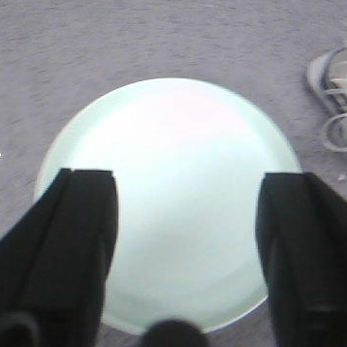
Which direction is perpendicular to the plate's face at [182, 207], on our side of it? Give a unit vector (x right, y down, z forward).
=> [-0.04, -0.36, -0.93]
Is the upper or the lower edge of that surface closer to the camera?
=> the lower edge
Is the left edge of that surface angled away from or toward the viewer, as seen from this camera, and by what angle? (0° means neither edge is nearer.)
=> away from the viewer by 1 degree
